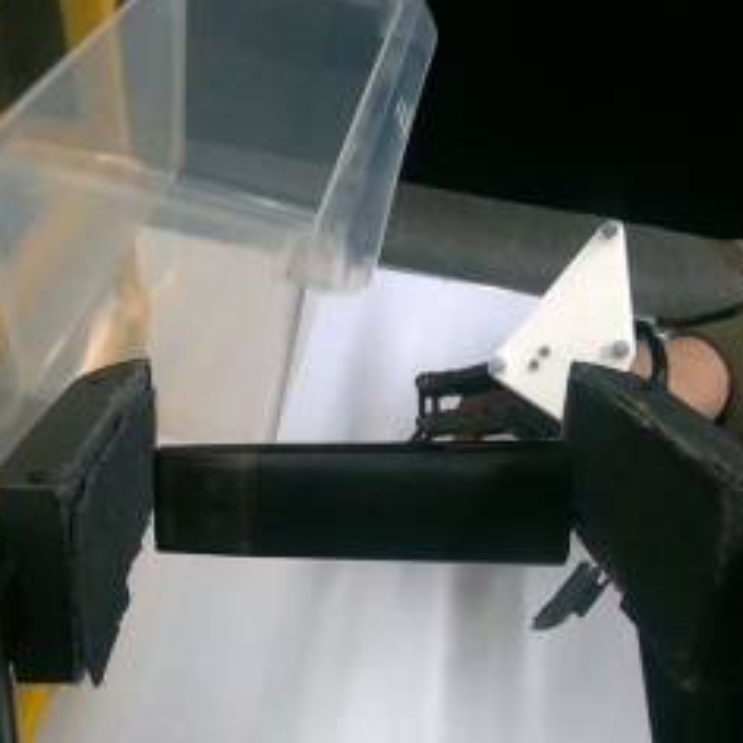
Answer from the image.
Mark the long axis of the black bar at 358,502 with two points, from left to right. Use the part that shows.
154,504 and 571,498
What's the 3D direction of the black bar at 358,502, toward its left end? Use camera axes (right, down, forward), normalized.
(-1.00, 0.02, -0.08)
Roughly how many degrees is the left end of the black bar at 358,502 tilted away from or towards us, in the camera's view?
Towards us by 4 degrees
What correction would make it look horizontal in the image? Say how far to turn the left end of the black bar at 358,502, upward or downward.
Turn it upward by 1 degree
